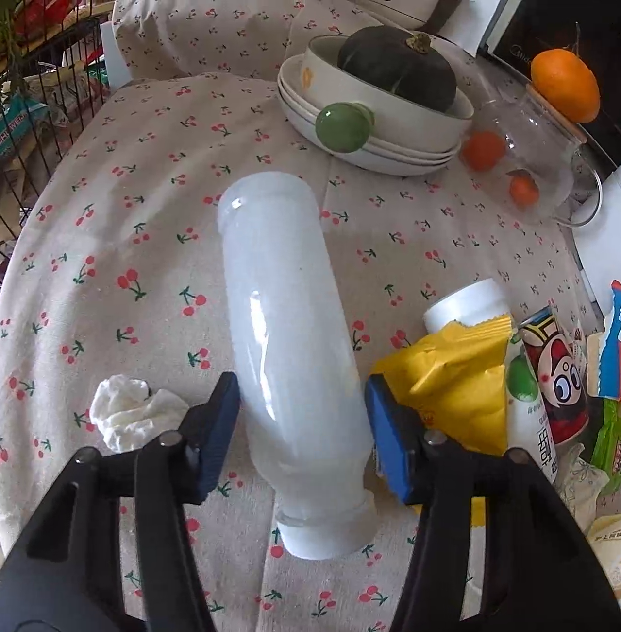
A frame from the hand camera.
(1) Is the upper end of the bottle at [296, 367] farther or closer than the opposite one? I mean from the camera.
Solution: Farther.
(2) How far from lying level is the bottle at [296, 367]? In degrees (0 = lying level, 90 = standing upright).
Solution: 4 degrees.
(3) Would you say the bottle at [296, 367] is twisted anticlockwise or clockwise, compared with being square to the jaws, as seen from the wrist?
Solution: Anticlockwise.
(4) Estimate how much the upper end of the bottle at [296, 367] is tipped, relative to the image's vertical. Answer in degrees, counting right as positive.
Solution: -10
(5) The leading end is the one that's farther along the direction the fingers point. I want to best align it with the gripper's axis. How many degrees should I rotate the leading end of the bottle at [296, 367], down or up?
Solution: Turn it down by 57 degrees.
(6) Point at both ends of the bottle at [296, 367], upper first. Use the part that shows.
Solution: [266, 171] and [331, 559]
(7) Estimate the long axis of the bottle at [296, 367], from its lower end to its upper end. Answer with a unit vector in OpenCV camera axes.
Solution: [-0.18, -0.95, 0.27]
